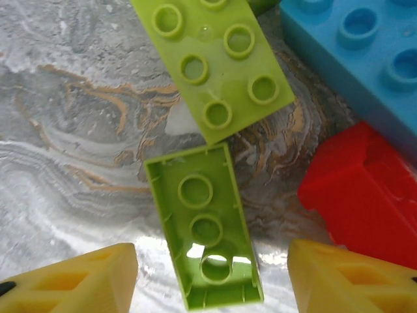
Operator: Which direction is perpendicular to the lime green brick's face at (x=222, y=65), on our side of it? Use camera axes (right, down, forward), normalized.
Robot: (-0.15, 0.19, -0.97)
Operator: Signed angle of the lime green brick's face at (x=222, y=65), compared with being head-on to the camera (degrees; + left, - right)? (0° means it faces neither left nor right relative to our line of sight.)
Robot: 6
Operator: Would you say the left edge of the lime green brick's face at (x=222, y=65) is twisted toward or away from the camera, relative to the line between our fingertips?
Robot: Away.
